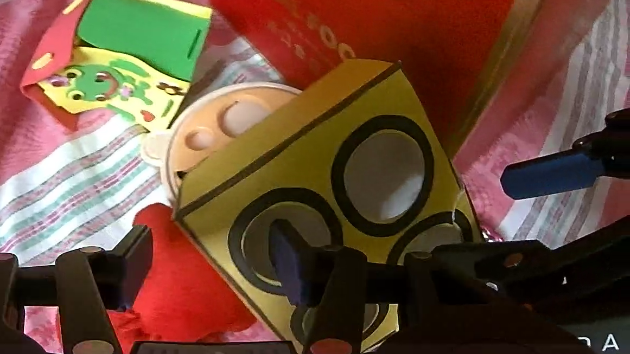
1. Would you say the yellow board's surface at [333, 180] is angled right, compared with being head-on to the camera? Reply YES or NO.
YES
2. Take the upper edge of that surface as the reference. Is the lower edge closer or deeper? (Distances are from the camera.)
deeper
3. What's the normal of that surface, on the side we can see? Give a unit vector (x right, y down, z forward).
(0.25, 0.19, -0.95)
